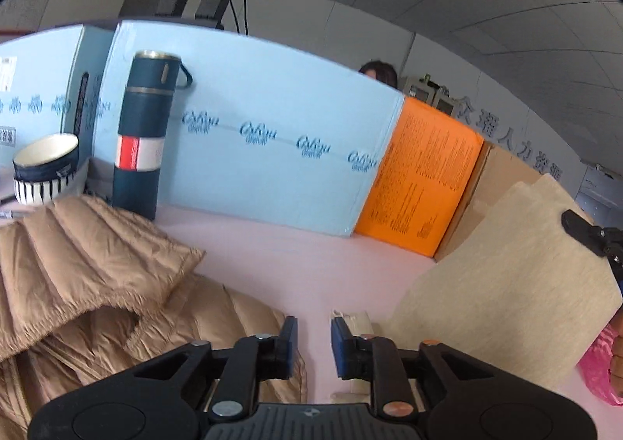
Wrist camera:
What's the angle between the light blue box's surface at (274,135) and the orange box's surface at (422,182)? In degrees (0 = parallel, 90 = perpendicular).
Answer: 17 degrees.
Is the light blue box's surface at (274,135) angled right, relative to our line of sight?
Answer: Yep.
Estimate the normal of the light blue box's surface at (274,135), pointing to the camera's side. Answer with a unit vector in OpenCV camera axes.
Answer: (0.27, 0.40, -0.87)
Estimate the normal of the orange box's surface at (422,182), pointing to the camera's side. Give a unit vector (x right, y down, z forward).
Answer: (0.00, 0.31, -0.95)
